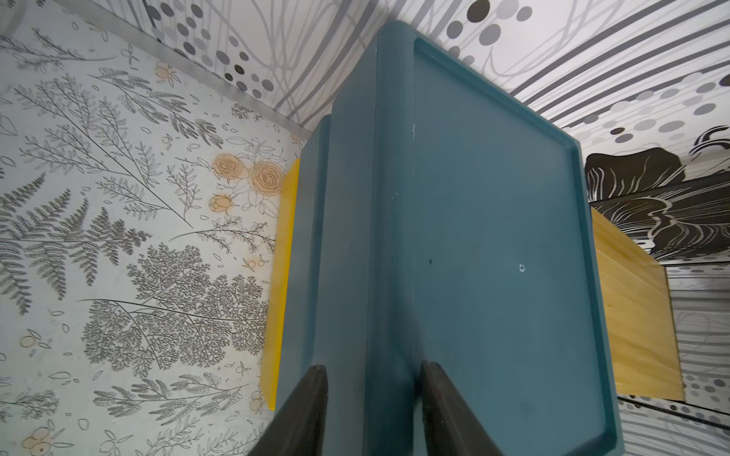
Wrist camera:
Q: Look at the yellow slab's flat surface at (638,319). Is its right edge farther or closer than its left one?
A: Farther.
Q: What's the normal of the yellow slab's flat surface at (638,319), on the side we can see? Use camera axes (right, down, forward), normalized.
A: (0.50, -0.19, -0.85)
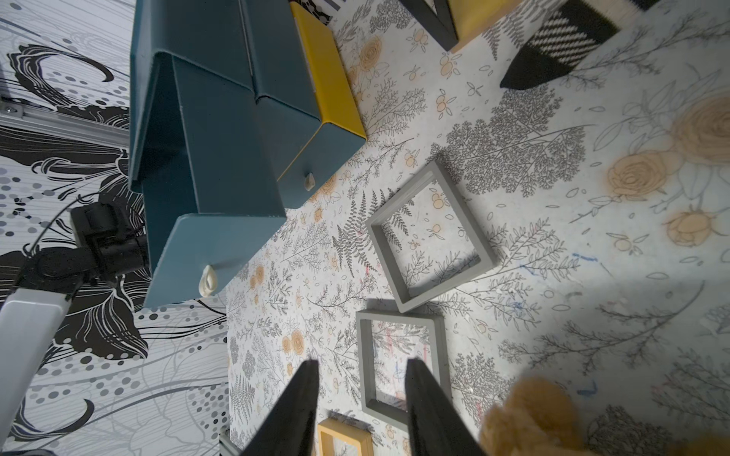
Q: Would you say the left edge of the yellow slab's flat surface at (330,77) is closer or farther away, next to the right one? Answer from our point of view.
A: Closer.
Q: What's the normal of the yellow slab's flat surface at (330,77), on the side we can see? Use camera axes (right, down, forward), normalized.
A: (0.68, -0.42, -0.60)
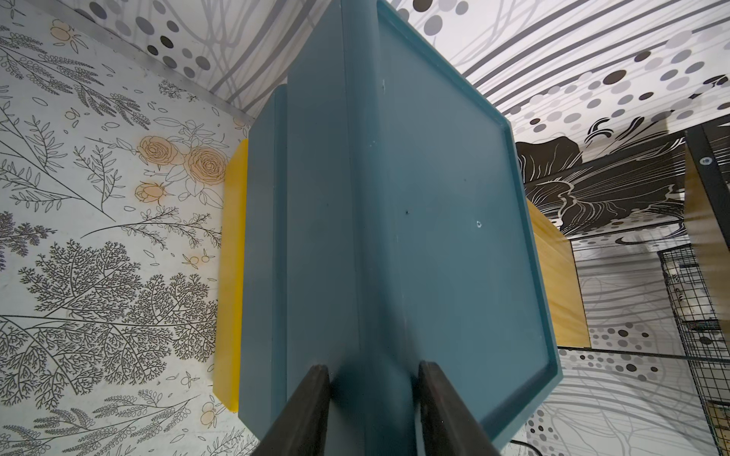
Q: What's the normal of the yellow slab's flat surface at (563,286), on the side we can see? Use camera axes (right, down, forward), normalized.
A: (0.65, -0.24, -0.72)
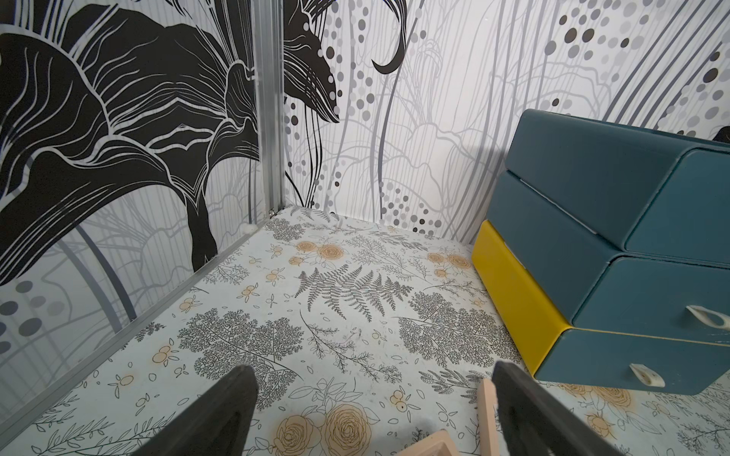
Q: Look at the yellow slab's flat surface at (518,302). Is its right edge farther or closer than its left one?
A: Closer.
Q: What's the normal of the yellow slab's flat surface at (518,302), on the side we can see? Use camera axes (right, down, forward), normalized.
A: (-0.99, -0.11, -0.02)
